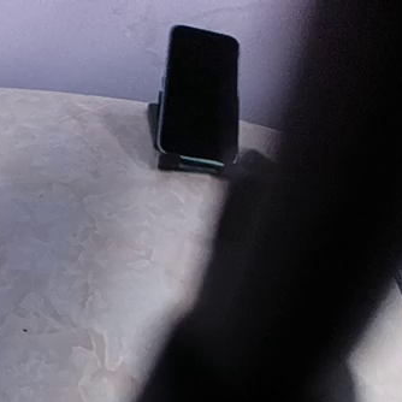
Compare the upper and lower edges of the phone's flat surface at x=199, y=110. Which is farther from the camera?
upper
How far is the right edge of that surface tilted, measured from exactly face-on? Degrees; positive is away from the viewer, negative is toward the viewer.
9
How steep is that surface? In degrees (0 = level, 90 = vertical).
41 degrees
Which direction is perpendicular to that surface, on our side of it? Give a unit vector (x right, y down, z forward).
[0.14, -0.30, -0.94]
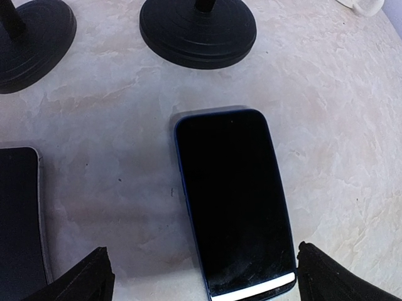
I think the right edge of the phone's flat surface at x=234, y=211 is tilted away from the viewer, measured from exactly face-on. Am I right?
yep
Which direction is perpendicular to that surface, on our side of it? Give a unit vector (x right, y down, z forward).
[0.17, -0.22, -0.96]
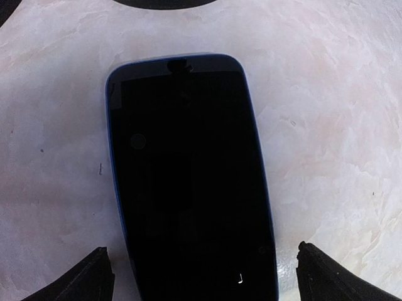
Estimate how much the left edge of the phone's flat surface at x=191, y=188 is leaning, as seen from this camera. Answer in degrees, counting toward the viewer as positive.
6
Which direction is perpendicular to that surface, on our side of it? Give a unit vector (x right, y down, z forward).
[0.14, -0.11, -0.98]
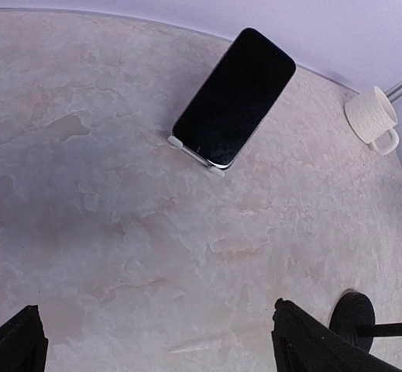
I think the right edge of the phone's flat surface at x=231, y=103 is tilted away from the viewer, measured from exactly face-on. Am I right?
yep
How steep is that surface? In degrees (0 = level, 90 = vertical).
39 degrees
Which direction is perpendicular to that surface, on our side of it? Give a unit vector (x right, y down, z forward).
[0.10, 0.19, -0.98]
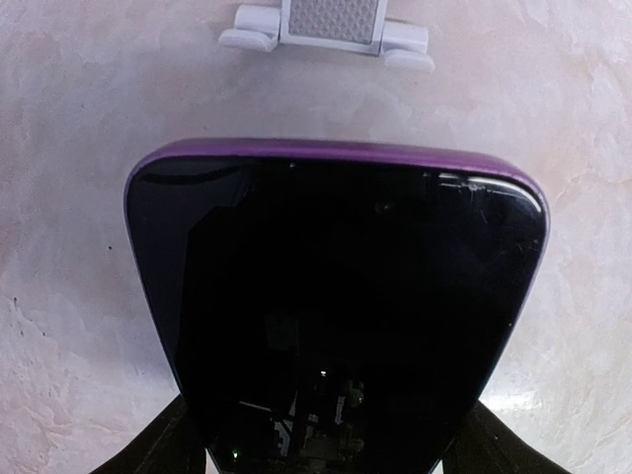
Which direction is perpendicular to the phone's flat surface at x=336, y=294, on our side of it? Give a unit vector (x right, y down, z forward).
[-0.10, 0.41, -0.91]
